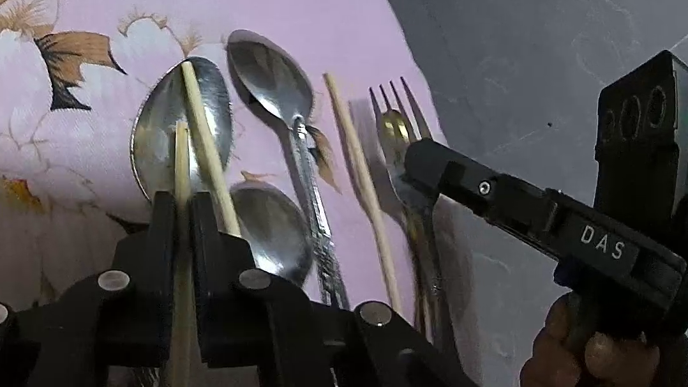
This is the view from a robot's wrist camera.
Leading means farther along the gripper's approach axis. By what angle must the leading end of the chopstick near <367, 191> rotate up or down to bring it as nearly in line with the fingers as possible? Turn it 50 degrees down
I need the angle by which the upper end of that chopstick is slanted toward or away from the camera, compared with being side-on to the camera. 5 degrees away from the camera
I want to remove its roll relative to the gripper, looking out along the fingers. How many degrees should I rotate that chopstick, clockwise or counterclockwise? Turn it 15 degrees clockwise
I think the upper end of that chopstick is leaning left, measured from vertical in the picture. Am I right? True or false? True
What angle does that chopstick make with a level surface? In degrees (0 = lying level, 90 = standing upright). 5 degrees
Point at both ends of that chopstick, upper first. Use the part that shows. <325, 72> and <398, 312>
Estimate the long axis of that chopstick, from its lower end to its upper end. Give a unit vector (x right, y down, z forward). [-0.30, -0.95, 0.09]
